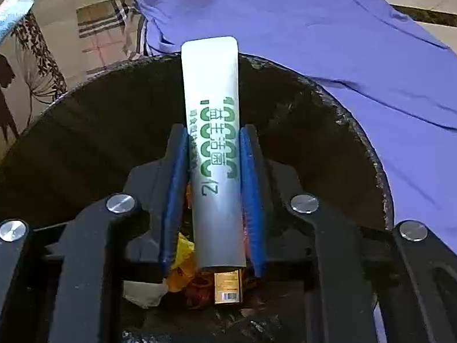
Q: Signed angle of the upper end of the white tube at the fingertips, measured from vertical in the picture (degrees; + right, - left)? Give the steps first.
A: Ends: upper 210,38; lower 222,269
Result: -3
